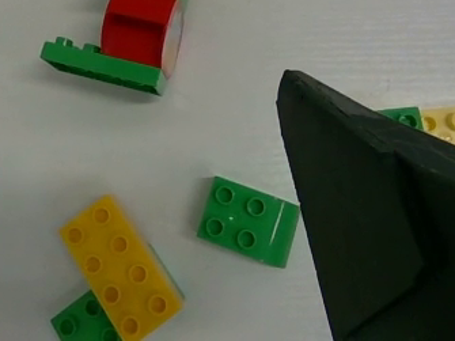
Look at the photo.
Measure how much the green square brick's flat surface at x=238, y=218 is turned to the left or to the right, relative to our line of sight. Left by 2 degrees.
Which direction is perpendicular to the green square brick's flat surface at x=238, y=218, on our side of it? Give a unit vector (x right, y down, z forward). x=-0.05, y=-0.02, z=-1.00
